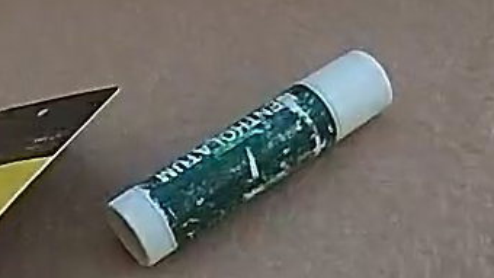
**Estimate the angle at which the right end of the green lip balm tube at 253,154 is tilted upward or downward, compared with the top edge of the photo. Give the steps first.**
Ends: right 384,67; left 122,244
Result: up by 34°

